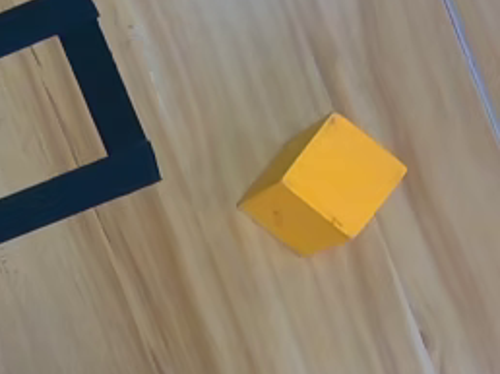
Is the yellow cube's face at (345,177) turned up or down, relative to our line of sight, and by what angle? Up by 16°.
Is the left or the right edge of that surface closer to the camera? Left.
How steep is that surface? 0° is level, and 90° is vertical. 0°.
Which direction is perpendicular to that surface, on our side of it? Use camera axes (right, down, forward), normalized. (0.41, -0.24, -0.88)
